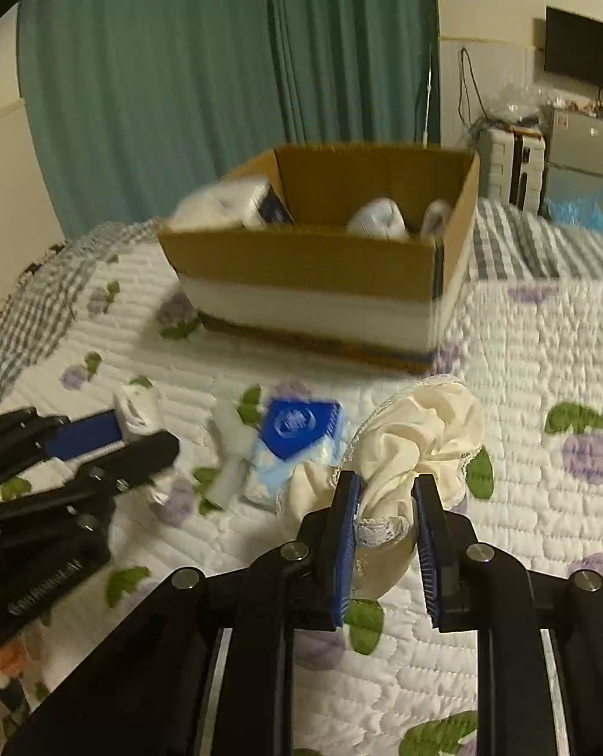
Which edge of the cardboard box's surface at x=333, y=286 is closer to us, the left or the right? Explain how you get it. Normal (right, down, forward): (-0.39, 0.77, -0.50)
Result: the right edge
